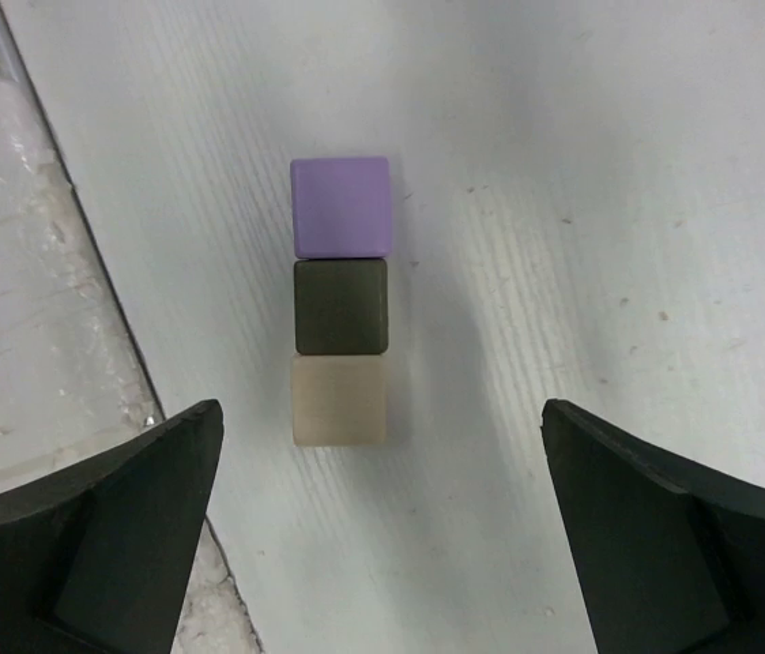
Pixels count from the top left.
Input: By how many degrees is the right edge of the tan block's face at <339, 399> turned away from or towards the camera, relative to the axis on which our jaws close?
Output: 0°.
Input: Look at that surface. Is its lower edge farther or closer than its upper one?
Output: Farther.
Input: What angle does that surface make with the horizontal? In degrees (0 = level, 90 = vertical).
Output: 1°.
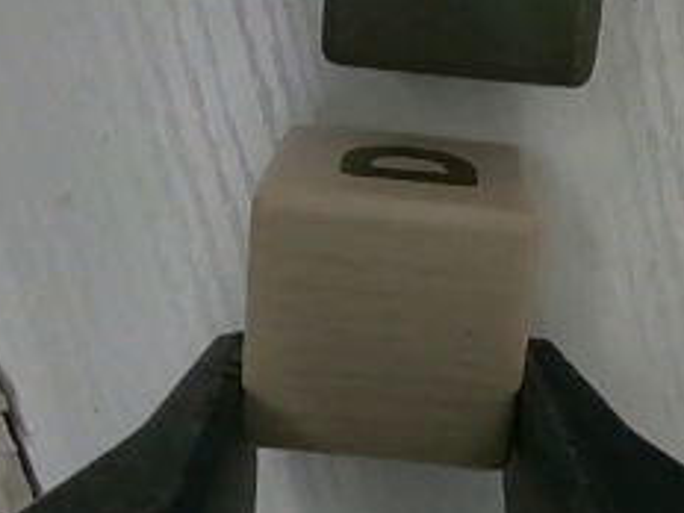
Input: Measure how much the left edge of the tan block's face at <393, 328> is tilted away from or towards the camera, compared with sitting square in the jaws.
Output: 3° away.
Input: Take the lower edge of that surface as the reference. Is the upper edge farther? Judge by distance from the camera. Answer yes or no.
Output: No.
